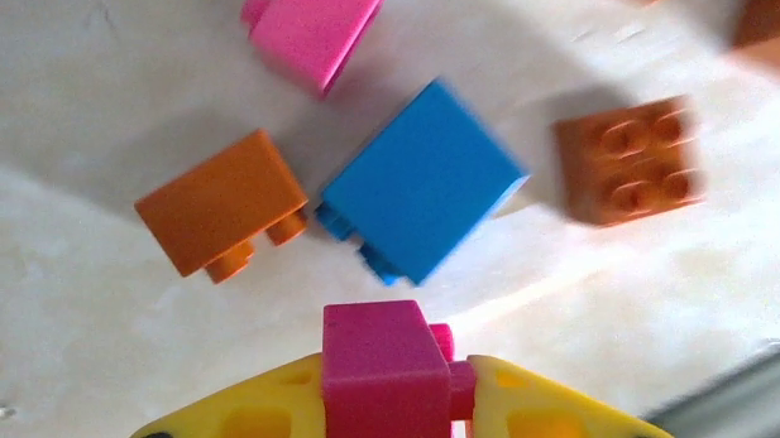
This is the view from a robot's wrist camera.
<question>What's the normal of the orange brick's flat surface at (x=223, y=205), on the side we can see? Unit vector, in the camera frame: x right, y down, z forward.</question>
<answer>[0.18, 0.09, -0.98]</answer>
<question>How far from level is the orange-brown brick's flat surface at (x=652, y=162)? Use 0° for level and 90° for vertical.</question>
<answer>10°.</answer>
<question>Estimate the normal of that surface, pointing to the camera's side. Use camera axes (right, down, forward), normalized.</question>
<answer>[-0.01, 0.07, -1.00]</answer>
